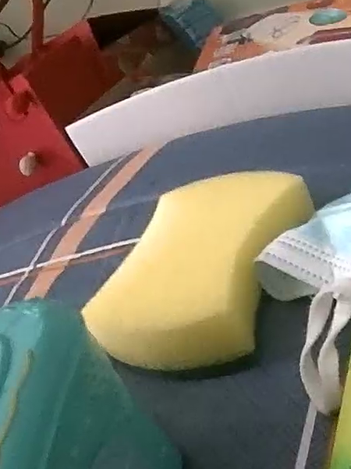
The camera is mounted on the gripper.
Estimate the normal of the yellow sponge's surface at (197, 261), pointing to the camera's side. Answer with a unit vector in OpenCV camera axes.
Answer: [-0.44, -0.73, -0.52]
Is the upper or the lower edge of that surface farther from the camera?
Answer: upper
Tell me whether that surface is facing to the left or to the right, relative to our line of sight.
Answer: left
